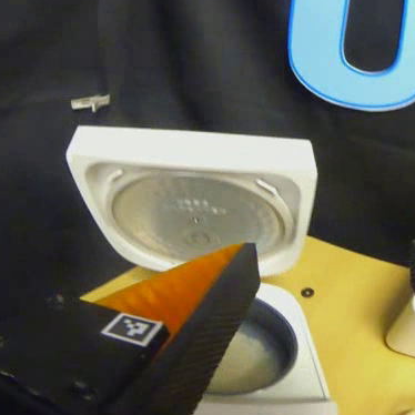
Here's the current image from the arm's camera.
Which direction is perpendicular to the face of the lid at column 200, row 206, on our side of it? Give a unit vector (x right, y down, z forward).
(-0.08, 0.74, -0.67)
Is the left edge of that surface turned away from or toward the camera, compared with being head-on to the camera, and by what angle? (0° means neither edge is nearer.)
away by 8 degrees
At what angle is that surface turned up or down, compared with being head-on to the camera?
down by 48 degrees
